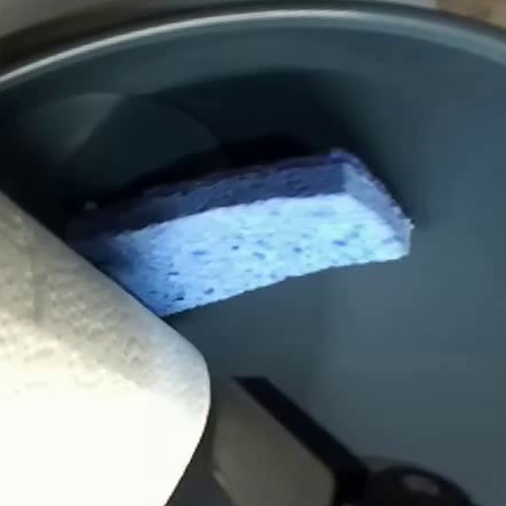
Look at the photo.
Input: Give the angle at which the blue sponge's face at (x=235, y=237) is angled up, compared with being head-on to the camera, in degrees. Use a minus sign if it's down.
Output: -50
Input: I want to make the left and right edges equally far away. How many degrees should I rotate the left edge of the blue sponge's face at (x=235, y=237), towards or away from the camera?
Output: turn it towards the camera by 3°
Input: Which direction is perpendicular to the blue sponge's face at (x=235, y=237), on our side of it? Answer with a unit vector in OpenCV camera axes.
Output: [-0.03, 0.78, -0.62]
